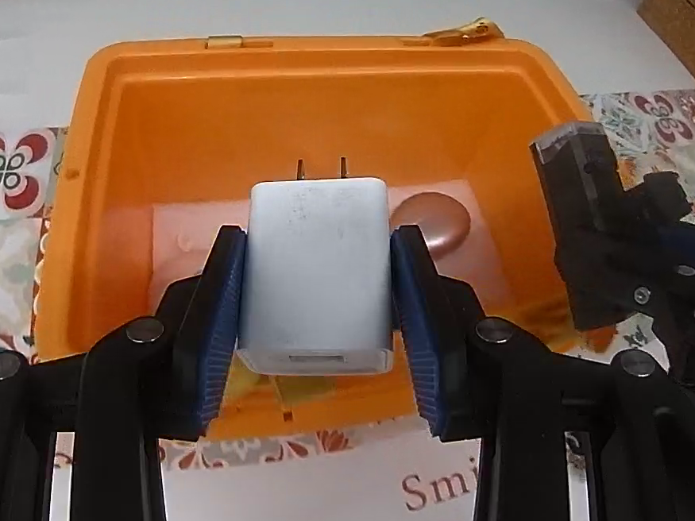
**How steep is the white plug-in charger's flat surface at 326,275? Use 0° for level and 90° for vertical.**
20°

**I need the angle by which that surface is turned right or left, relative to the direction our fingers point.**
5° left

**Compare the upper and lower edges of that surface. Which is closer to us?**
lower

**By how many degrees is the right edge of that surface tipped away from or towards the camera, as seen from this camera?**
2° towards

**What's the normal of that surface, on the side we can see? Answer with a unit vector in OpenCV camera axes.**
x=0.01, y=-0.19, z=-0.98

